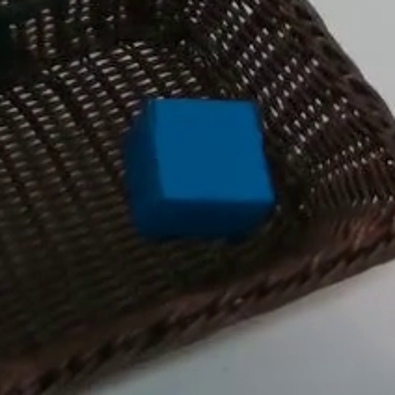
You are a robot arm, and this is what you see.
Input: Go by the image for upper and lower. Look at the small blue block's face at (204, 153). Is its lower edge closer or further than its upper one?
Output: Closer.
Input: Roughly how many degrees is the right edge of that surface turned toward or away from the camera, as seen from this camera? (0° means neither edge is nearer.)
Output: Away from the camera by 22°.
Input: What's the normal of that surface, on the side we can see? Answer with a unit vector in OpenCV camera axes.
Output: (0.32, -0.51, -0.80)
